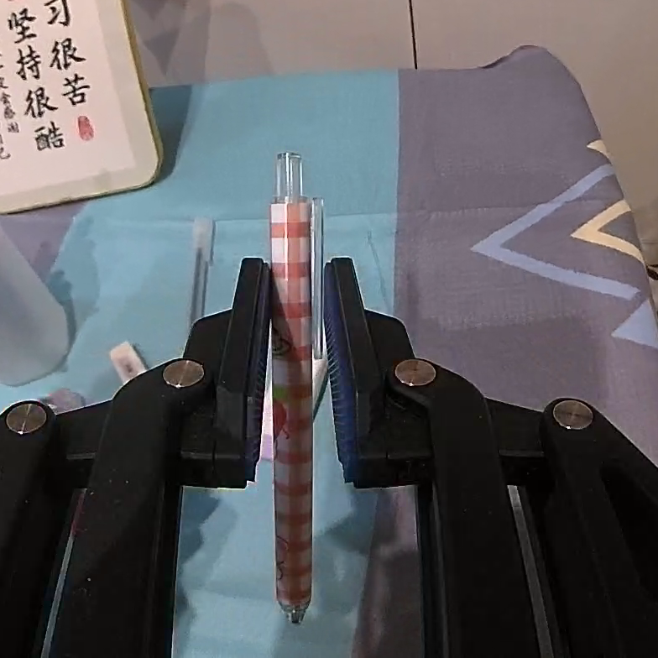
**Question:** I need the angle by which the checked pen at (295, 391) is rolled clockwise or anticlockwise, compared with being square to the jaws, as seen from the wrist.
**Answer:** Clockwise by 1°.

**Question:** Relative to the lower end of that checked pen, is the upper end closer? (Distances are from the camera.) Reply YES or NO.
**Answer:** YES

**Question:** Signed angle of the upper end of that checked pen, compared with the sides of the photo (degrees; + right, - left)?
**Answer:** 1

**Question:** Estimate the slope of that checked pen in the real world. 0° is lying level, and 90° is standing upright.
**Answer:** 41°.

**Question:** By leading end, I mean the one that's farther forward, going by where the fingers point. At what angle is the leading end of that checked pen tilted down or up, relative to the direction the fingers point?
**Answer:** Up by 65°.

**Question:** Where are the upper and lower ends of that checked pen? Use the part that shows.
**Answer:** (298, 153) and (291, 623)

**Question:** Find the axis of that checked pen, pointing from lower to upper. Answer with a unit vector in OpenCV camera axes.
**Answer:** [0.01, -0.98, -0.18]

